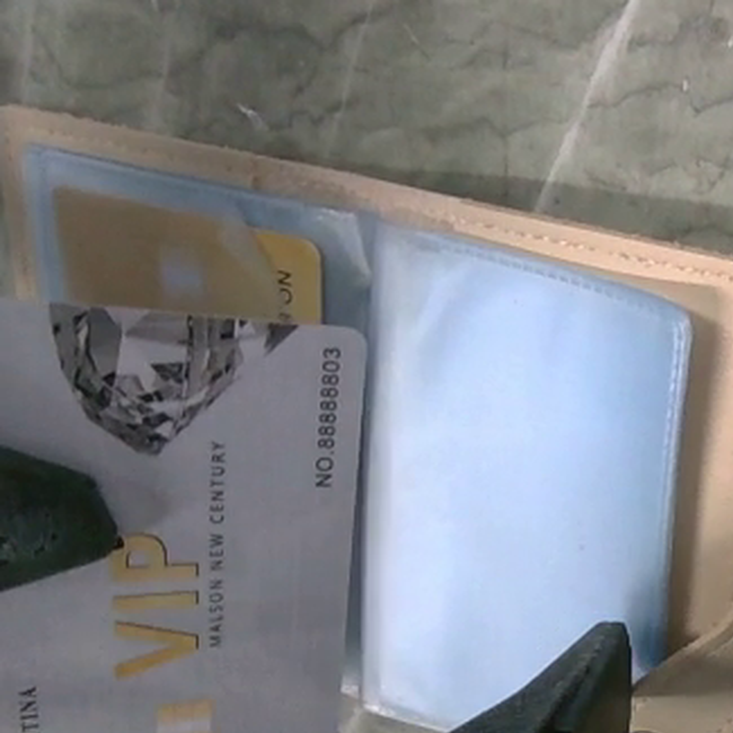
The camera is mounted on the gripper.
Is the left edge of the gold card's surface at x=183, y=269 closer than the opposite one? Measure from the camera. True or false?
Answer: false
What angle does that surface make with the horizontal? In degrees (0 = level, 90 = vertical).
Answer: 5 degrees
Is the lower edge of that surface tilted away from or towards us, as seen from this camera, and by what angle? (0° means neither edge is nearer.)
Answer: 3 degrees away from us
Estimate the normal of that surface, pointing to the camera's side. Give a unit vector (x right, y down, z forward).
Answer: [-0.60, 0.10, -0.80]
